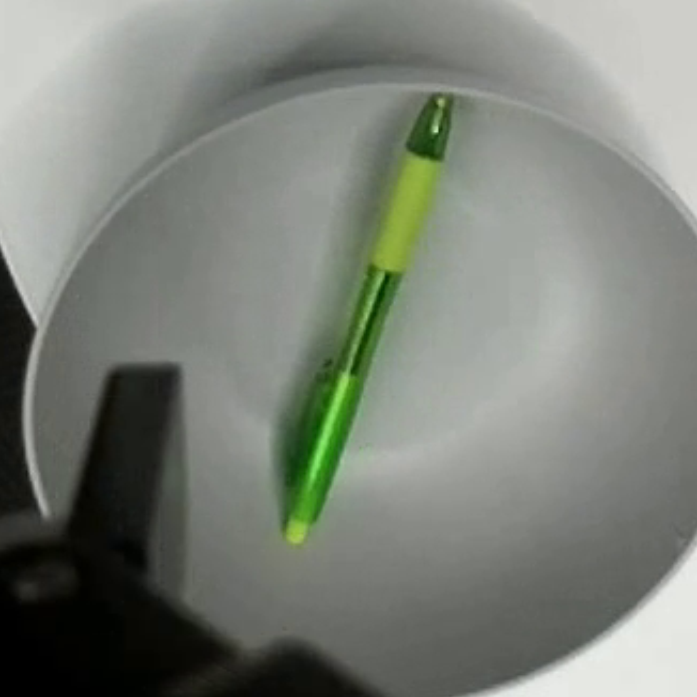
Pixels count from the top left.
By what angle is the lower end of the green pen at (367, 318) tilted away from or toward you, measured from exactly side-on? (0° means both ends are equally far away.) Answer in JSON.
{"direction": "away", "degrees": 32}

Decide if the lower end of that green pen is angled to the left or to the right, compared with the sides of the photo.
left

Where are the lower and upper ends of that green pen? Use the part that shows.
(284, 542) and (448, 96)

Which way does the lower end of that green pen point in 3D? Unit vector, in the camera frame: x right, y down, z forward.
x=-0.29, y=0.79, z=0.54

